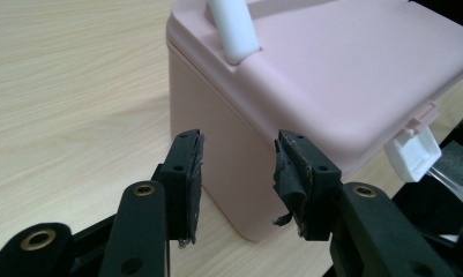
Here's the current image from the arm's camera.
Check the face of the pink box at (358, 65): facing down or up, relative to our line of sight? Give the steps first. Normal (right, down, forward): x=0.21, y=-0.57, z=-0.80
Result: Up.
